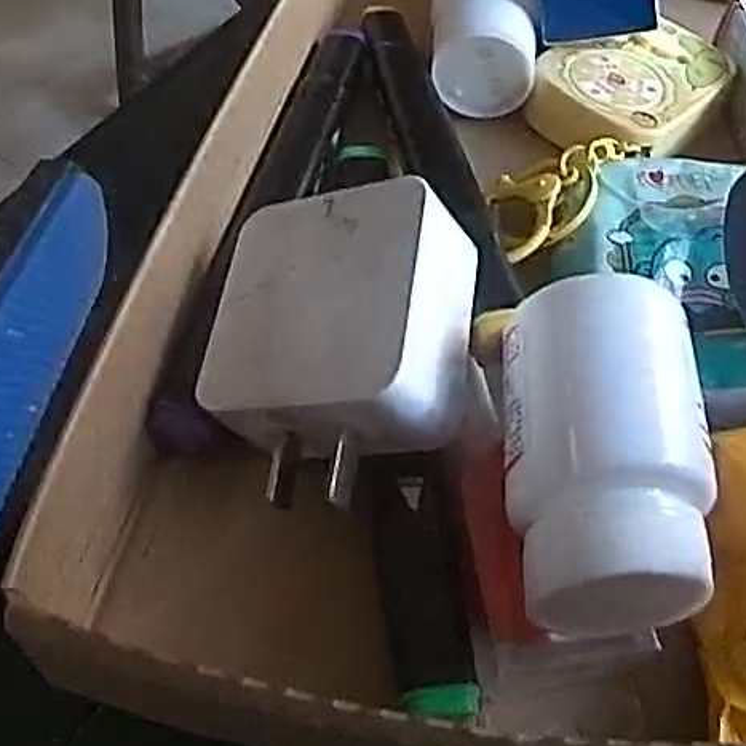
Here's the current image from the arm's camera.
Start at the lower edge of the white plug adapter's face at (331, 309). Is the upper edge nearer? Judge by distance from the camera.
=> no
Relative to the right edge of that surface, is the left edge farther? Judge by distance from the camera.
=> yes
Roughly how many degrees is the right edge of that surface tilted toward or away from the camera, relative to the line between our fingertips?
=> toward by 28 degrees
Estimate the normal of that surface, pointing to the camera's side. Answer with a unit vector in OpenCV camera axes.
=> (-0.49, -0.44, -0.75)
